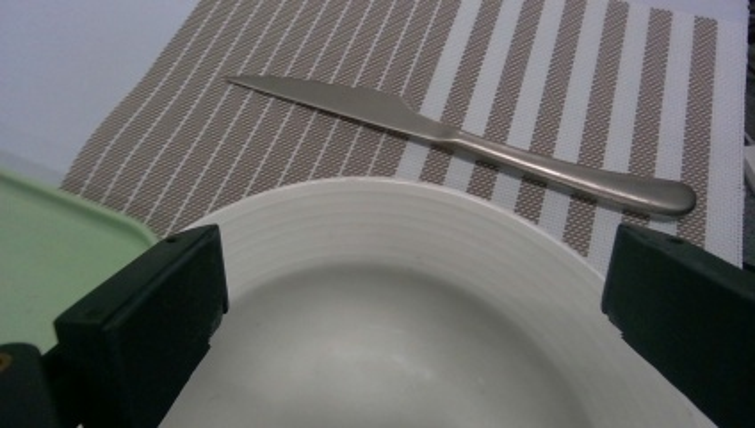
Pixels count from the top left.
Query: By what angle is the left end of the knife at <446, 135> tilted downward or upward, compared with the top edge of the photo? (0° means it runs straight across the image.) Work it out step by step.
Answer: Ends: left <230, 67>; right <689, 213>
Result: 18° upward
